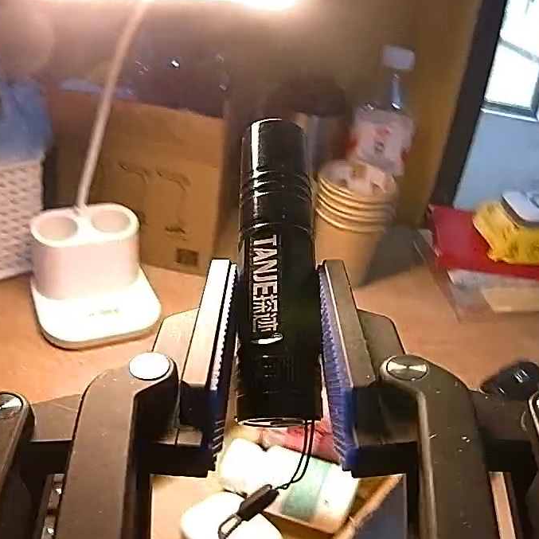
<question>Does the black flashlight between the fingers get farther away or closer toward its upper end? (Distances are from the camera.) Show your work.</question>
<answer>Ends: upper x=280, y=119; lower x=275, y=424
Axis, lower to upper (right, down, forward): x=0.02, y=-0.95, z=0.32
Result: Farther away.</answer>
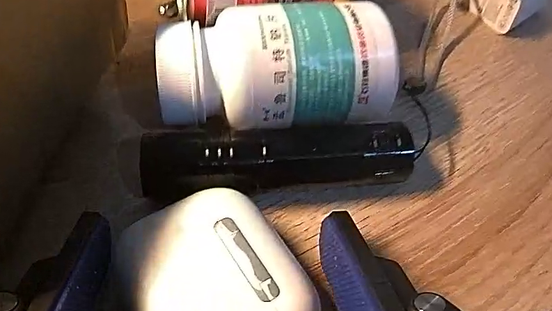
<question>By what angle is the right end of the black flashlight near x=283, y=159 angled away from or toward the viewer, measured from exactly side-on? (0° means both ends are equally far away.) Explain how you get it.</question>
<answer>Ends: right x=427, y=151; left x=138, y=161
Axis, left to right (right, down, forward): x=0.99, y=-0.03, z=0.14
Result: Away by 10°.</answer>
